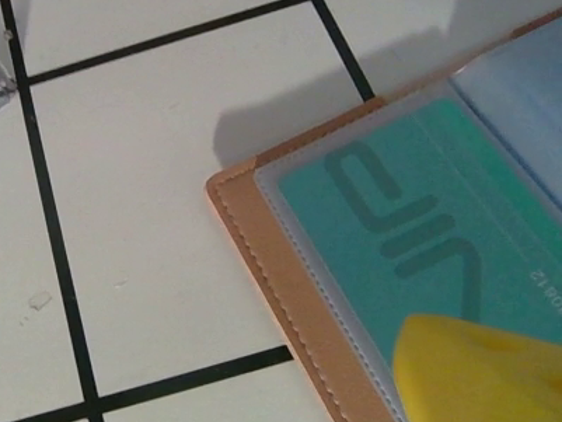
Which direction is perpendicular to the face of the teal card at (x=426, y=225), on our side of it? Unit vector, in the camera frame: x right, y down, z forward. (0.06, -0.29, -0.95)
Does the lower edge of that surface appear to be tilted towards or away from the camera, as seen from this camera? Towards.
